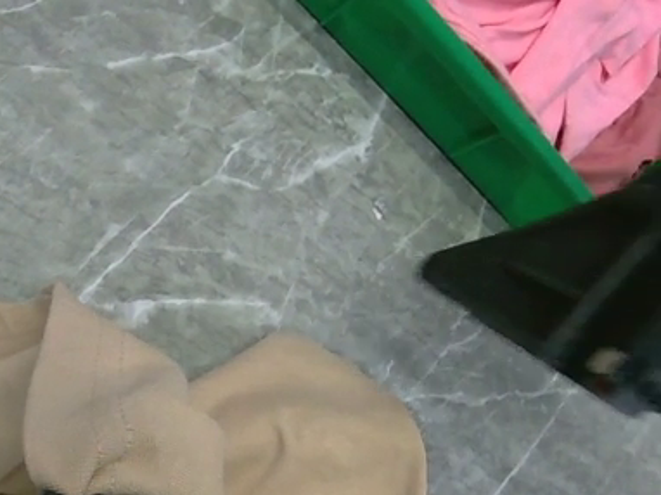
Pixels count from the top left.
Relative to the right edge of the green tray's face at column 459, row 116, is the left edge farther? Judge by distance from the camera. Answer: Yes
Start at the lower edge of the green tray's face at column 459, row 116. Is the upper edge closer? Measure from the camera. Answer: Yes
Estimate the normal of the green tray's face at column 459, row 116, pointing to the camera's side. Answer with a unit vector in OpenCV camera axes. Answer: [-0.45, 0.78, -0.44]
